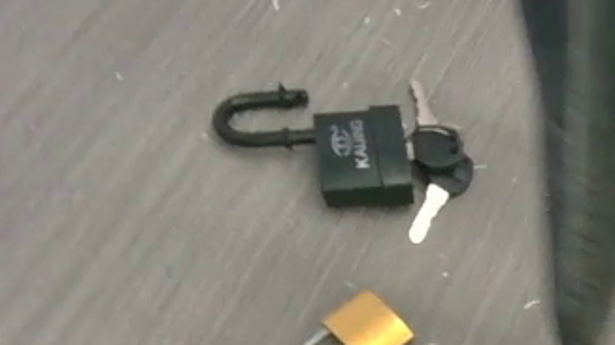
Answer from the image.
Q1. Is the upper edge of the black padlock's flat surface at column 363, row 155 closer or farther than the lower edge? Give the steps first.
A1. Normal (right, down, forward): x=-0.18, y=-0.56, z=-0.81
Result: Farther.

